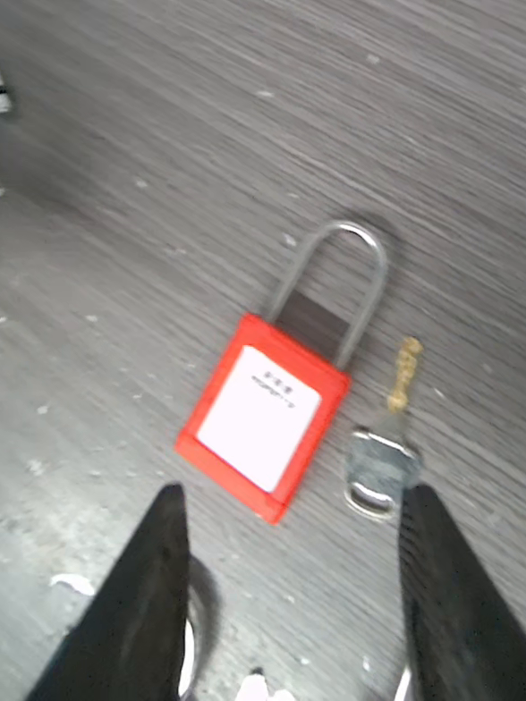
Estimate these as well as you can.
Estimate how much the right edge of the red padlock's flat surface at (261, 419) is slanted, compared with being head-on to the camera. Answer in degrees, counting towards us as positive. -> 13
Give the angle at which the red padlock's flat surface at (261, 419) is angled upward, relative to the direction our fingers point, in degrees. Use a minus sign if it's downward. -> 42
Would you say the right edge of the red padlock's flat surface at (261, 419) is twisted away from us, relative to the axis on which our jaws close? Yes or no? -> No.
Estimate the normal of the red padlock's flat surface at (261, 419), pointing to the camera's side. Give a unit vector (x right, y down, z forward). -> x=-0.22, y=0.01, z=-0.98
